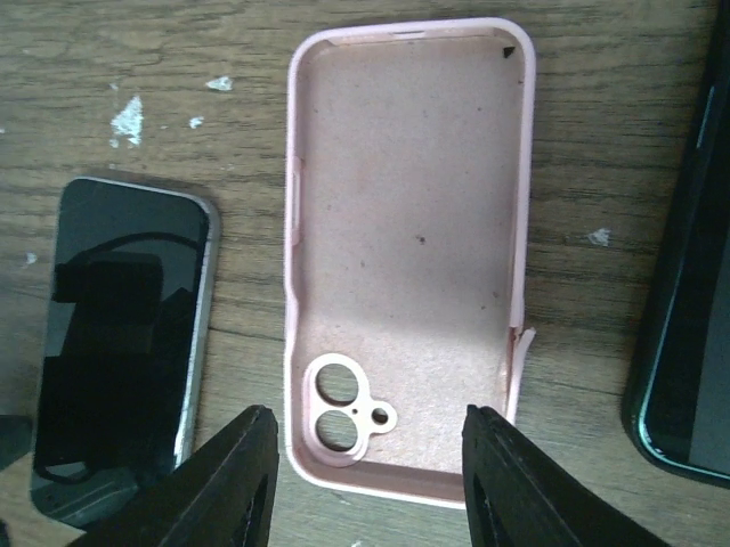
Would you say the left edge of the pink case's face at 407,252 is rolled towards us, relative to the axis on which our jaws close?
no
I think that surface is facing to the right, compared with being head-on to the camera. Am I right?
no
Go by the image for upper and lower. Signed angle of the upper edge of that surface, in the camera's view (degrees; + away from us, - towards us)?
-2
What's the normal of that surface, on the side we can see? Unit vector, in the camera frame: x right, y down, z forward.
[-0.26, 0.08, -0.96]
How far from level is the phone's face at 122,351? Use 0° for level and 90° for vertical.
1 degree
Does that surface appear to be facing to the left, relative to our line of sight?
yes
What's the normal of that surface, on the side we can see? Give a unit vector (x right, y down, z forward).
[-0.24, 0.06, -0.97]
